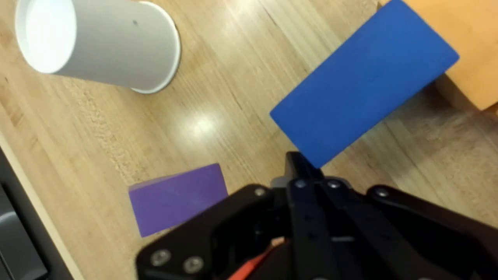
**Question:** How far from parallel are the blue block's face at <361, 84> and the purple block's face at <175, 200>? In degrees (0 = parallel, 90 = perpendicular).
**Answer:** 48°.

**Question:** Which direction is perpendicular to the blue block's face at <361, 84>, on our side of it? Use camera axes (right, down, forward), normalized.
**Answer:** x=-0.43, y=0.20, z=-0.88

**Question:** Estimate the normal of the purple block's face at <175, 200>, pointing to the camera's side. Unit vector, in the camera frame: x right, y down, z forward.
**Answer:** x=0.29, y=-0.16, z=-0.94

